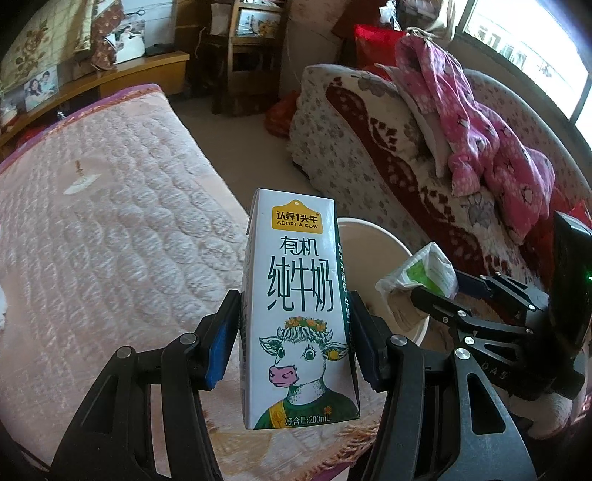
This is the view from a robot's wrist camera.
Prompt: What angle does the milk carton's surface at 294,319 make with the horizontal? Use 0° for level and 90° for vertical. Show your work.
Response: Normal (right, down, forward): [0.19, -0.46, -0.87]
Up: [0.23, -0.56, -0.80]
Result: 7°

